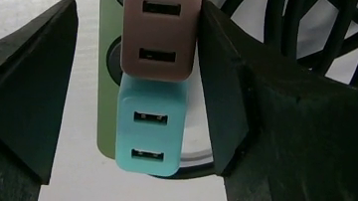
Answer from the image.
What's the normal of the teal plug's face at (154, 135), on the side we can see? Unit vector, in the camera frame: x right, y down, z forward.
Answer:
[-0.03, 0.59, -0.80]
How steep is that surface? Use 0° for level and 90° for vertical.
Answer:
6°
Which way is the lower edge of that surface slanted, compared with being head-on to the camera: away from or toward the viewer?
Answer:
away
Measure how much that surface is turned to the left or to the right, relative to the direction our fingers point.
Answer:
left by 5°
